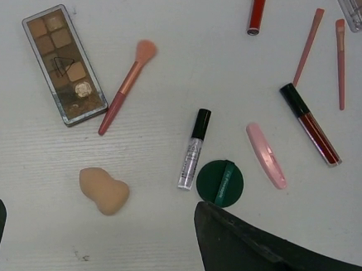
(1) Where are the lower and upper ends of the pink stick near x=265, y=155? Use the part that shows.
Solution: x=282, y=189 and x=249, y=123
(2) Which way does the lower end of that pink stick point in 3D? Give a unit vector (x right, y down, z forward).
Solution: [0.45, 0.89, -0.05]
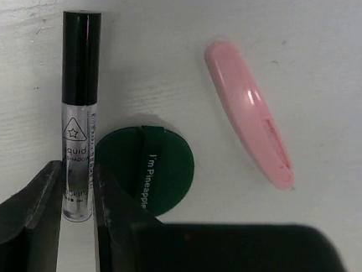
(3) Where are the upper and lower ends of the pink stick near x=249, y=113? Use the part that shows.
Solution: x=214, y=42 and x=286, y=189
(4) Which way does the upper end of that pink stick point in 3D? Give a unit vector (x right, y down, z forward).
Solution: [-0.44, -0.82, -0.36]
